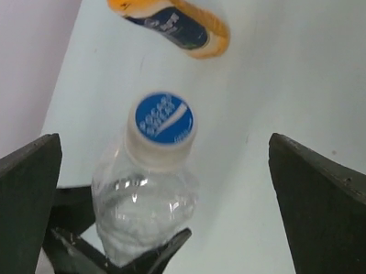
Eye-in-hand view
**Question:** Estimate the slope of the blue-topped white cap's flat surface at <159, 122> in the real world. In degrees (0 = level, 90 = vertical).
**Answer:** 49°.

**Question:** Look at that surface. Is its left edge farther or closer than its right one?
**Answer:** Closer.

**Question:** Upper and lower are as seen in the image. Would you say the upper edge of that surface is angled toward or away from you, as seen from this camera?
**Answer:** Away.

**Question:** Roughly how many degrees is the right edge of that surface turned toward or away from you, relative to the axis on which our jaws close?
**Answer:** 9° away.

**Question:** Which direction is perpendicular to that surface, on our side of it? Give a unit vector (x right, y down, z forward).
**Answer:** x=0.19, y=-0.35, z=-0.92

